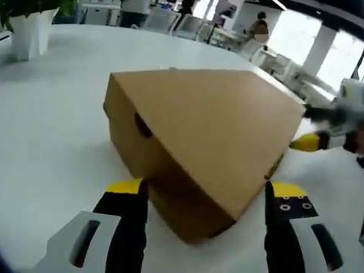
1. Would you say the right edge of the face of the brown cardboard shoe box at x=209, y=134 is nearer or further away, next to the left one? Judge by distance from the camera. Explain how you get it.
Normal (right, down, forward): x=0.26, y=-0.69, z=-0.68
Result: Further away.
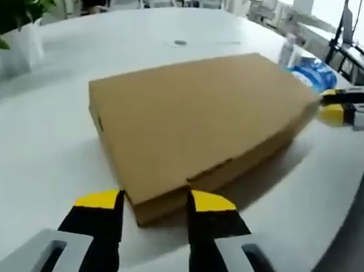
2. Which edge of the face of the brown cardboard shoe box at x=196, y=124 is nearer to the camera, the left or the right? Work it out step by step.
Normal (right, down, forward): x=0.27, y=-0.55, z=-0.79
Result: The left edge.
